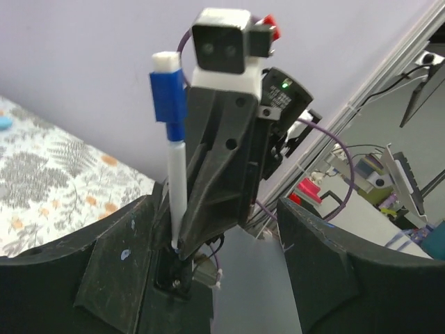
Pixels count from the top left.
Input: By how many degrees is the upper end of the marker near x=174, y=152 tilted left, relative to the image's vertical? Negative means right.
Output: 4
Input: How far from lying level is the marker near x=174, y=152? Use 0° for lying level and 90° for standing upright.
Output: 55°
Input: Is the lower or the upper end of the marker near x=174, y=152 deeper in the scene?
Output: lower
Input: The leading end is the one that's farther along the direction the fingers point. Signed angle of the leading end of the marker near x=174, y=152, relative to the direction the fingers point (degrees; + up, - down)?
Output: 68
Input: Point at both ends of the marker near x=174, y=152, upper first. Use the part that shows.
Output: x=168, y=51 and x=181, y=248
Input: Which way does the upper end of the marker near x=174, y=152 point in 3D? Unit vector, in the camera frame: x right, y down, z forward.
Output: x=0.02, y=-0.88, z=-0.47
